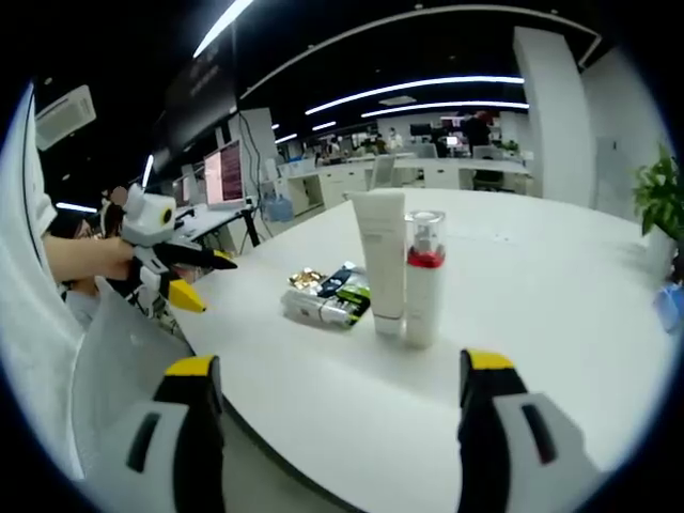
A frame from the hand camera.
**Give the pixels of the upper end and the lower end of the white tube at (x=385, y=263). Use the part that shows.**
(x=380, y=190) and (x=387, y=335)

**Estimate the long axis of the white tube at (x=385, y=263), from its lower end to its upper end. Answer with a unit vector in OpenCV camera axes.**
x=-0.13, y=-0.91, z=-0.40

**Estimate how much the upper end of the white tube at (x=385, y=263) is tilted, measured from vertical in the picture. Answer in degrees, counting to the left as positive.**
3

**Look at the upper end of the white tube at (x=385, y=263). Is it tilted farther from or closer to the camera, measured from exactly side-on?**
Closer

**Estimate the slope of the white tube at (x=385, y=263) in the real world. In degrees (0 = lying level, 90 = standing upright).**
87 degrees

